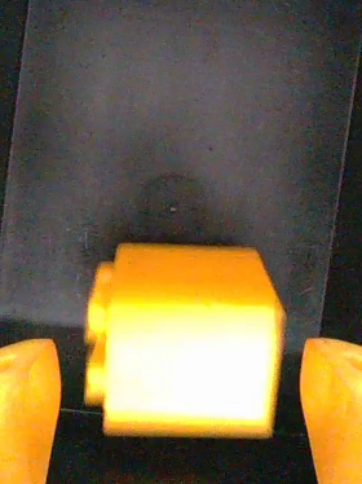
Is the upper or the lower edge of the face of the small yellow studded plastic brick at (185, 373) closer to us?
the upper edge

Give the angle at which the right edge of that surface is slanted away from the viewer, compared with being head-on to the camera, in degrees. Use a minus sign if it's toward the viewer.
3

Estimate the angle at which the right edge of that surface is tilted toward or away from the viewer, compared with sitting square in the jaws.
2 deg away from the viewer

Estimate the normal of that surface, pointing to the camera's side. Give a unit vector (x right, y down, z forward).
[0.04, 0.12, -0.99]

